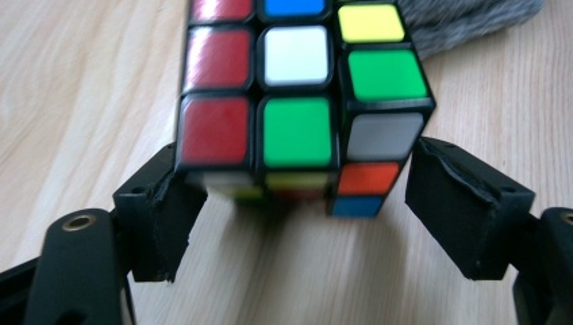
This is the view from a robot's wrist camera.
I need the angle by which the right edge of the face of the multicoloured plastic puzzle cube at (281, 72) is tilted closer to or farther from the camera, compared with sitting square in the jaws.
closer to the camera by 2°

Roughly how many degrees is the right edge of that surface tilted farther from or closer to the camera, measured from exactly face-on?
closer to the camera by 4°

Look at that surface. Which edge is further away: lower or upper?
the upper edge

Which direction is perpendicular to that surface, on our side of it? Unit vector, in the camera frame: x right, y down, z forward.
[-0.04, -0.27, -0.96]

